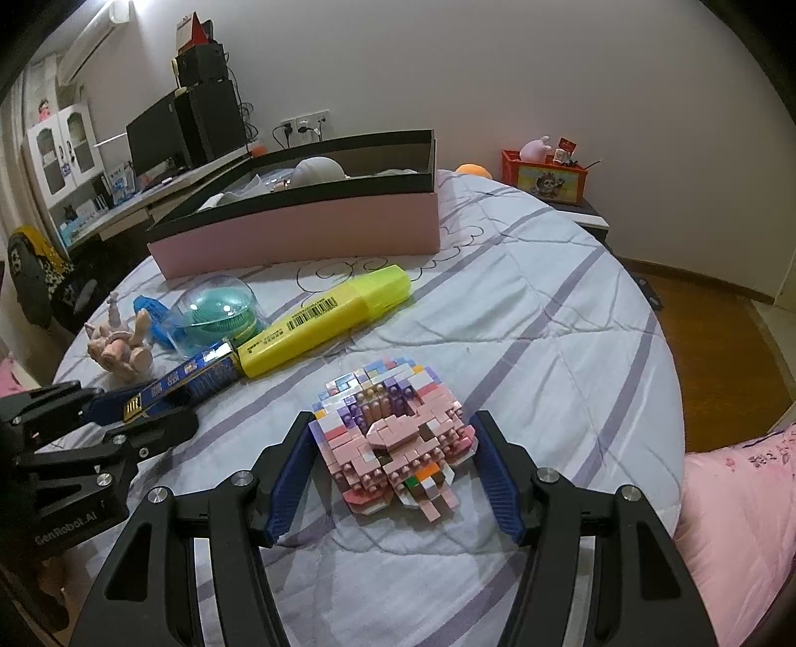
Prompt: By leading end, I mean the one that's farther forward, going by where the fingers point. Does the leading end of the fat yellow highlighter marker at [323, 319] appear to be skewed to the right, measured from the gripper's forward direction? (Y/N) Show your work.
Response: Ends: right [407, 275]; left [241, 367]
Axis, left to right (right, down, forward): (0.84, -0.47, 0.28)
Fingers: (-0.02, -0.20, 0.98)
Result: Y

